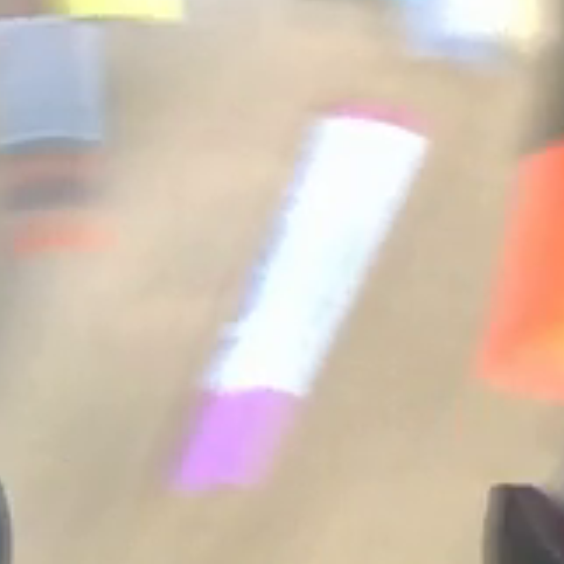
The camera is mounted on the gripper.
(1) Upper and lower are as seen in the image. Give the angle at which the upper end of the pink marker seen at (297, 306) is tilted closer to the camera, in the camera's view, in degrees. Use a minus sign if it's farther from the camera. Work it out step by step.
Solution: Ends: upper (391, 112); lower (204, 500)
Axis, lower to upper (right, down, forward): (0.43, -0.88, 0.19)
Result: -10
